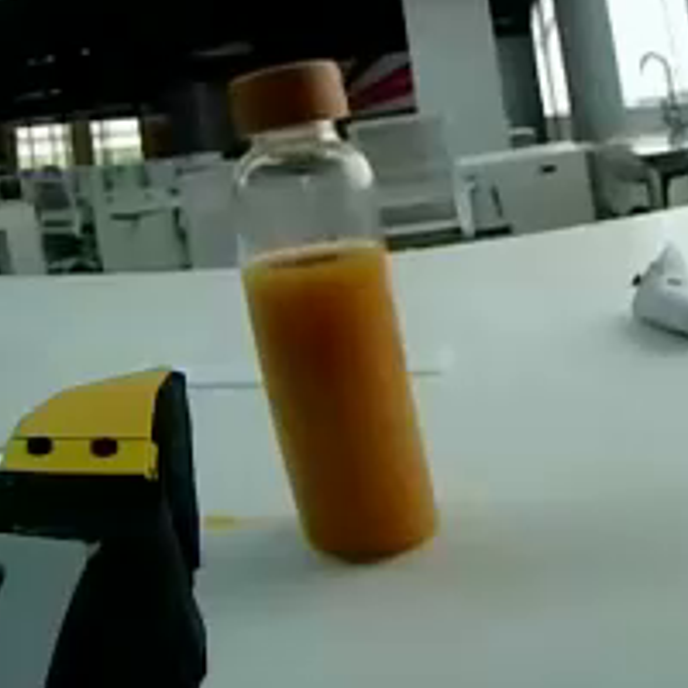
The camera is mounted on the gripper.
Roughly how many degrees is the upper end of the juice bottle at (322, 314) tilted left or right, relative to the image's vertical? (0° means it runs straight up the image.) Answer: 11 degrees left
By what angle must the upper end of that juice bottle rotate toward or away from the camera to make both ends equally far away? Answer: Turn it 11 degrees away from the camera
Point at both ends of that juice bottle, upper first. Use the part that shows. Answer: (285, 66) and (378, 557)
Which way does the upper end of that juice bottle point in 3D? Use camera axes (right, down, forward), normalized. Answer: x=-0.17, y=-0.96, z=-0.22
